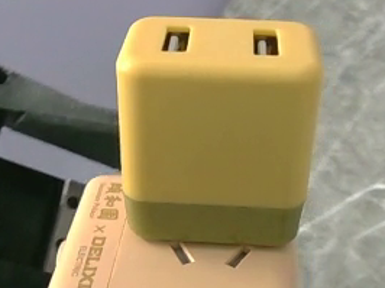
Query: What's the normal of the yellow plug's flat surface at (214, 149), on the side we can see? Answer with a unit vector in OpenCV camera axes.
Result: x=-0.08, y=0.54, z=-0.84
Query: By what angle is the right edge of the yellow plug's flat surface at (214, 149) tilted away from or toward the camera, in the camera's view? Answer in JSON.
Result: {"direction": "toward", "degrees": 3}
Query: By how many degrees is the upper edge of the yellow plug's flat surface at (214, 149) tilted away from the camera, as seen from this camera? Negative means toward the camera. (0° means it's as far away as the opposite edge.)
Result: -33
